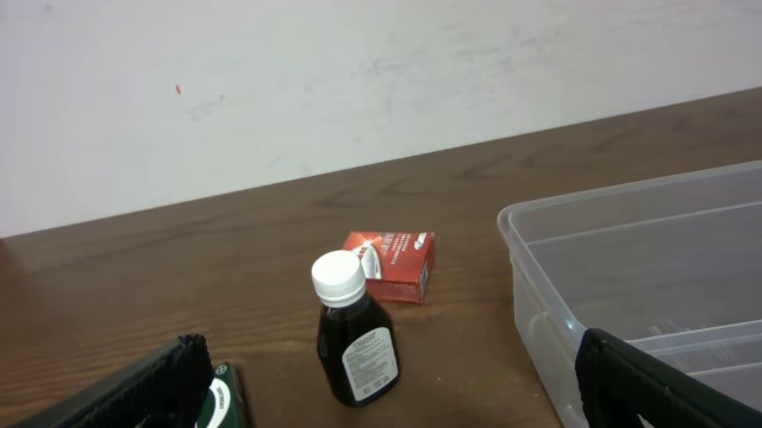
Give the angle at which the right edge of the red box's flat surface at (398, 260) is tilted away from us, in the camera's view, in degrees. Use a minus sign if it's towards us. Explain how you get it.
Normal (right, down, forward): x=-0.17, y=-0.76, z=-0.63
Result: -11
